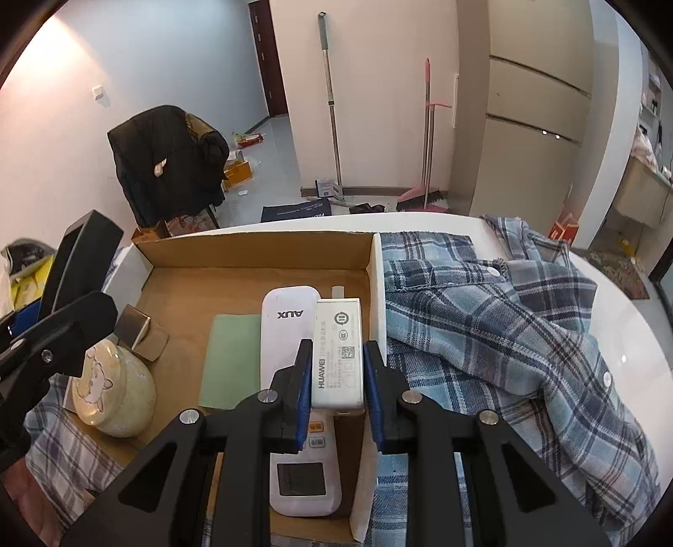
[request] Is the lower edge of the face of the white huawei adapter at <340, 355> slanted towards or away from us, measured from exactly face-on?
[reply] Towards.
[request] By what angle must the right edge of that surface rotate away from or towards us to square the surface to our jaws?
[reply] Turn it away from us by 3 degrees.
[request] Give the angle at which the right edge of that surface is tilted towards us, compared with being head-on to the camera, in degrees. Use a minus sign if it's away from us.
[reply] 2
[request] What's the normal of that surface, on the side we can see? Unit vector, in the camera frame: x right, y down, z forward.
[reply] [-0.05, -0.58, -0.81]
